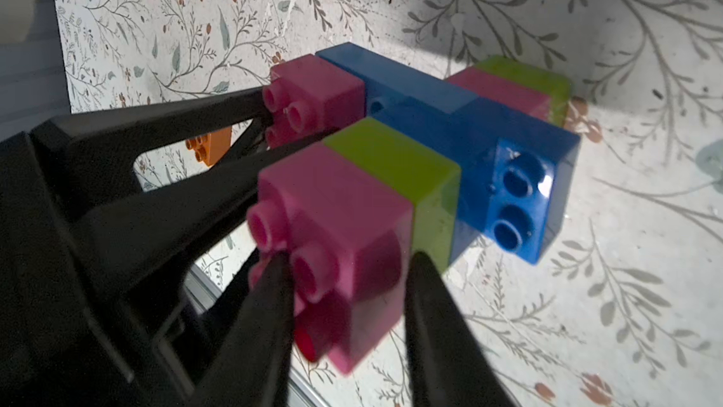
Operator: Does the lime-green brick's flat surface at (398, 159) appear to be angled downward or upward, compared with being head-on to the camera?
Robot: Upward.
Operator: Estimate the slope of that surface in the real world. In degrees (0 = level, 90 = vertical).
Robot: 88°.
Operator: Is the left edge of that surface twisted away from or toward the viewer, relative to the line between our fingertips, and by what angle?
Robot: Toward the viewer by 3°.
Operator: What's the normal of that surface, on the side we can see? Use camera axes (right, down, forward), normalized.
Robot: (0.07, -0.76, -0.64)
